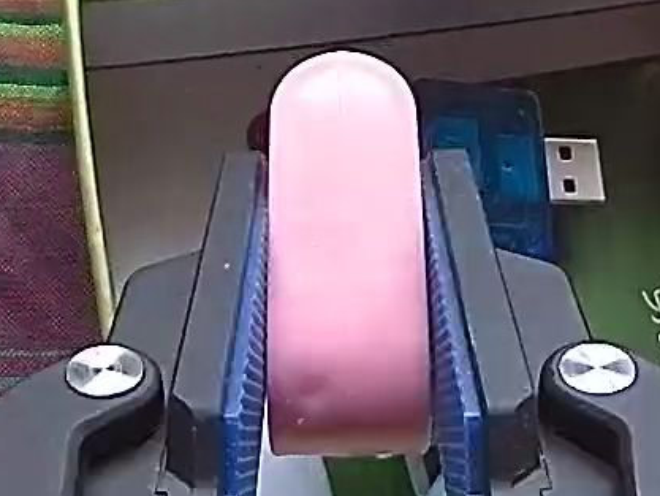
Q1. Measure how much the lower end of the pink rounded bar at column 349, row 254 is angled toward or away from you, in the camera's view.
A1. Toward by 19 degrees

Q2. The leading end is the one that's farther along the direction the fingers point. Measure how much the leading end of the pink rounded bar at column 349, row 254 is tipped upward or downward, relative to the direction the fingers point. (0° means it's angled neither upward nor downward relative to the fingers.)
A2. Up by 37 degrees

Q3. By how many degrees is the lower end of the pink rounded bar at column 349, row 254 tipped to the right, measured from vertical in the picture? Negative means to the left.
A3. 1

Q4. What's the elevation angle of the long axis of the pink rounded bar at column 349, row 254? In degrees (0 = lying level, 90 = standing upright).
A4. 1 degree

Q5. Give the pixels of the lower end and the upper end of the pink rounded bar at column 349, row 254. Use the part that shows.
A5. column 354, row 455 and column 345, row 52

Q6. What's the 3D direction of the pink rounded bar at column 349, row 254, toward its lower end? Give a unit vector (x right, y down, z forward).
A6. (0.01, 0.95, -0.32)

